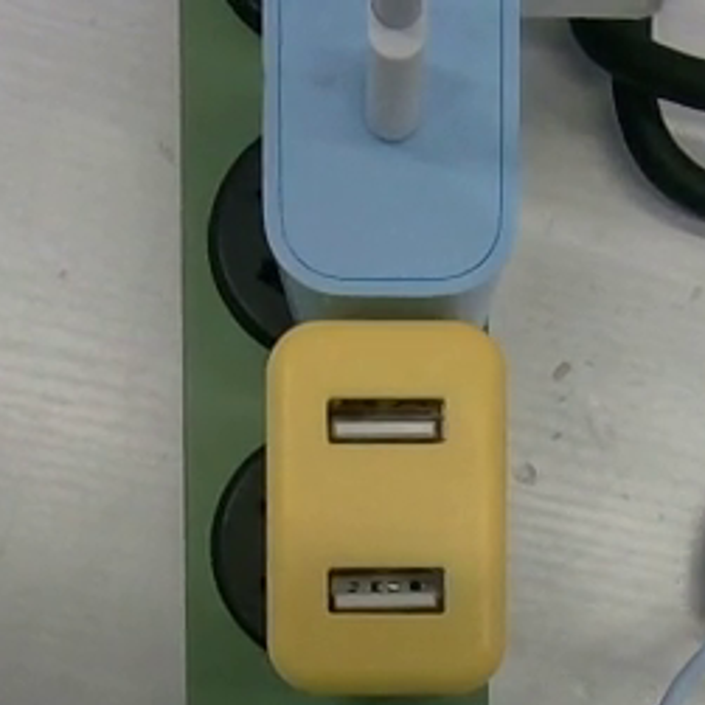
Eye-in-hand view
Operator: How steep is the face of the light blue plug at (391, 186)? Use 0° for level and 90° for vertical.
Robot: 4°
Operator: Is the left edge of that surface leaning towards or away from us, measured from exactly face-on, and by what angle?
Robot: 2° away from us
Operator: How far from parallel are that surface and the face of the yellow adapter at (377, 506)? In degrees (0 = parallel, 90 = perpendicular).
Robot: 1°
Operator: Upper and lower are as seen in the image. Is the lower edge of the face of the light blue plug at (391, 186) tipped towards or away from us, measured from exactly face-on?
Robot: towards us
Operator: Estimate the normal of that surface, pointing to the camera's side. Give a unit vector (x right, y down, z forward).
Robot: x=-0.06, y=-0.28, z=-0.96
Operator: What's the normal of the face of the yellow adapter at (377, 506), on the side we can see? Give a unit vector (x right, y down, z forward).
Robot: x=-0.05, y=-0.29, z=-0.96
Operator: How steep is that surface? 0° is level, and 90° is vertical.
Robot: 4°
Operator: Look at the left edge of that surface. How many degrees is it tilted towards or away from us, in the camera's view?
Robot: 2° away from us
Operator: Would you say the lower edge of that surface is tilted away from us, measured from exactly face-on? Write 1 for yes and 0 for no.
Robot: 0
